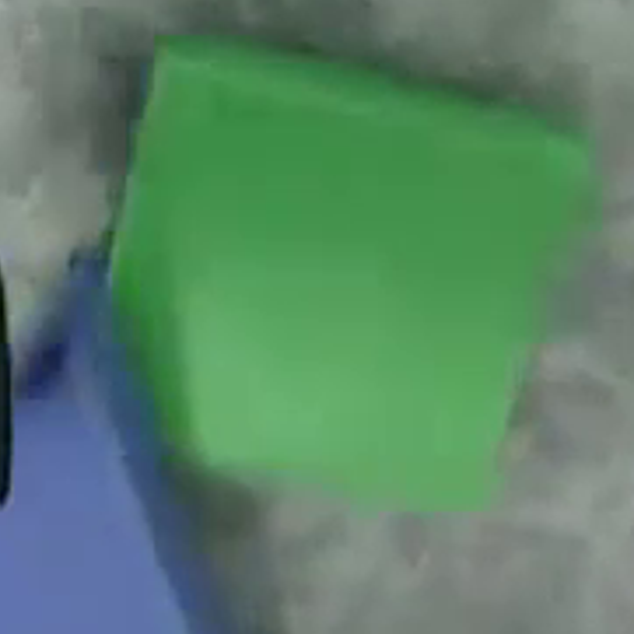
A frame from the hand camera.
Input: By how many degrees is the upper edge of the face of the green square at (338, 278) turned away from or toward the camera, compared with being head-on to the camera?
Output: Toward the camera by 25 degrees.
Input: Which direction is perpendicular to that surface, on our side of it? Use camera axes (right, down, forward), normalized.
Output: [0.08, 0.44, -0.89]
